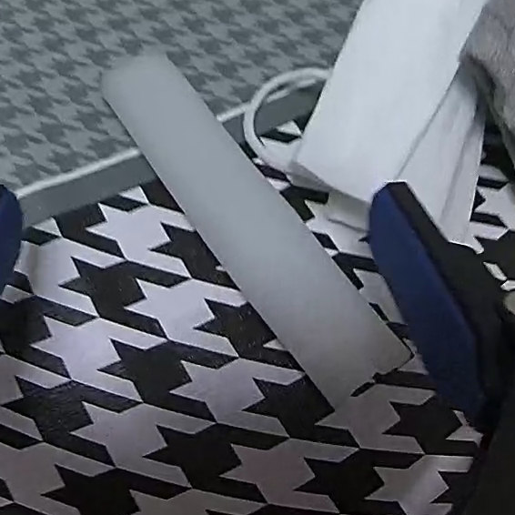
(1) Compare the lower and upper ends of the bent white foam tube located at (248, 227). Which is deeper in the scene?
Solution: upper
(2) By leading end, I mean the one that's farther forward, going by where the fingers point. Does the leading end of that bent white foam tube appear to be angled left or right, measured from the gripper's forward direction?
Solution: left
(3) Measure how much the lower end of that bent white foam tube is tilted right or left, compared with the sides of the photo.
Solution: 38 degrees right
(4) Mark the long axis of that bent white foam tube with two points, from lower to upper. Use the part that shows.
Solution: (375, 386) and (124, 61)
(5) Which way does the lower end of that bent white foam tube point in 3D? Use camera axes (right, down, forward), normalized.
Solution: (0.59, 0.79, -0.15)
